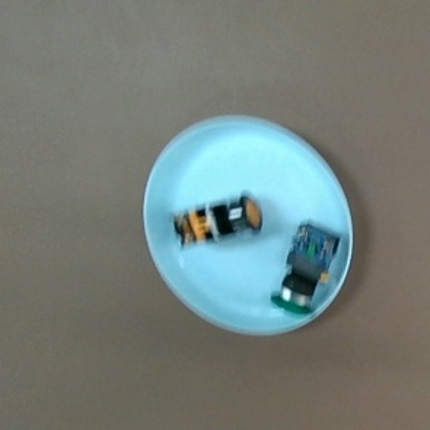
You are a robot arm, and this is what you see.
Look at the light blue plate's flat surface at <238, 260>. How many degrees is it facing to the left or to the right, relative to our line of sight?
23° left
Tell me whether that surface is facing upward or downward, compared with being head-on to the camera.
Down
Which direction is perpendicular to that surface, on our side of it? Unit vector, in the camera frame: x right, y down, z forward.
[-0.42, 0.12, -0.90]
